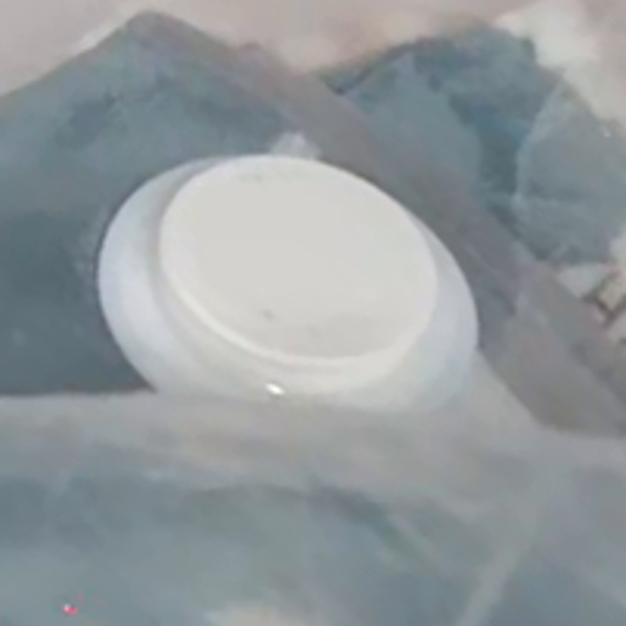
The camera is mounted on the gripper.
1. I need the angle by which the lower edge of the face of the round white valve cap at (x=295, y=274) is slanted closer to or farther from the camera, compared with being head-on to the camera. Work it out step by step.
Normal (right, down, forward): (0.07, -0.69, -0.72)
Result: 45 deg closer to the camera.
